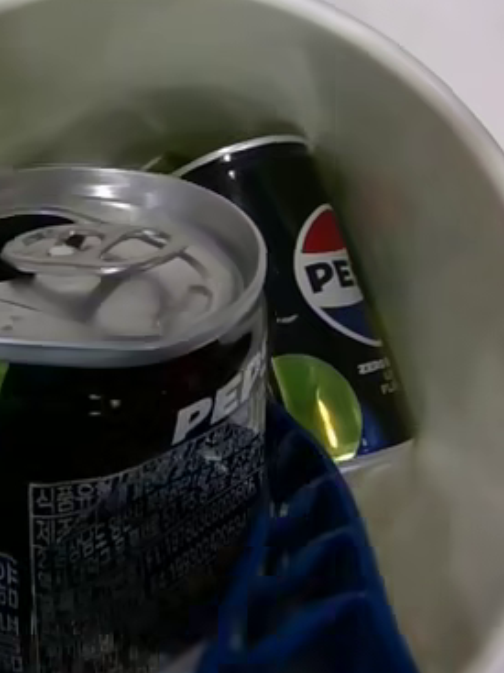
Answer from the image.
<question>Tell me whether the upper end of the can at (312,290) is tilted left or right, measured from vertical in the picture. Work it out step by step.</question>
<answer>Ends: upper (265,132); lower (362,464)
Result: left</answer>
